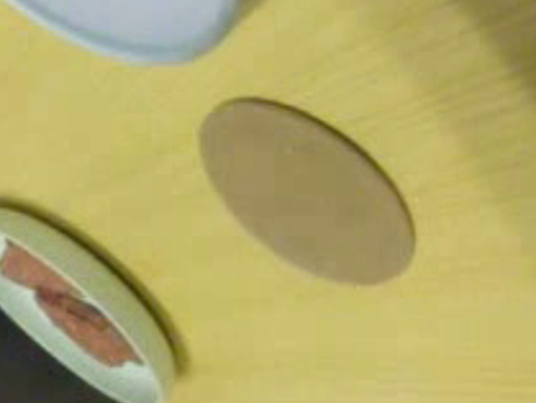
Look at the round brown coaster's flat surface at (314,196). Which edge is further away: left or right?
Left
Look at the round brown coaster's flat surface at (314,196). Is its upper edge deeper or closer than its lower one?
Closer
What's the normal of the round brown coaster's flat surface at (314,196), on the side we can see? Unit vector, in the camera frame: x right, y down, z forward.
x=-0.59, y=0.65, z=-0.48
